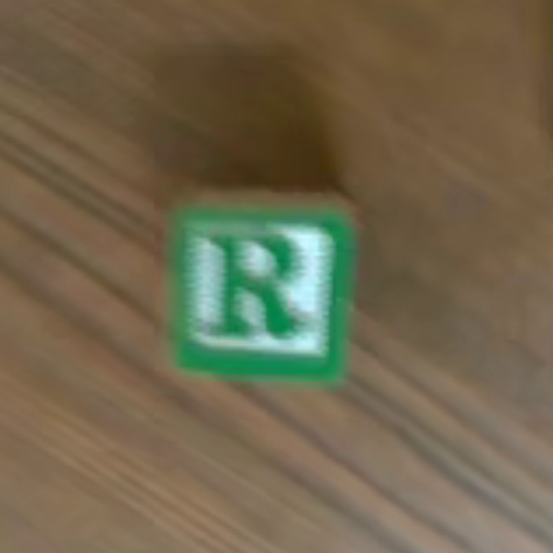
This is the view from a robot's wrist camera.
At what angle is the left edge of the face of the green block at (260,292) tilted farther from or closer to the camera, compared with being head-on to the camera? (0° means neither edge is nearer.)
5° farther
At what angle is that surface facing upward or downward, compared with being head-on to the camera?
10° down
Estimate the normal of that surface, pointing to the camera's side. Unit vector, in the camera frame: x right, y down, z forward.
(-0.06, 0.16, -0.98)
